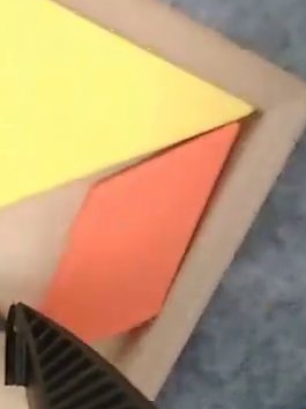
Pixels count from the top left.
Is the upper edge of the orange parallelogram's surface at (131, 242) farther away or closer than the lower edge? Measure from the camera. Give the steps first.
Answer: Normal (right, down, forward): (0.27, 0.17, -0.95)
Result: Closer
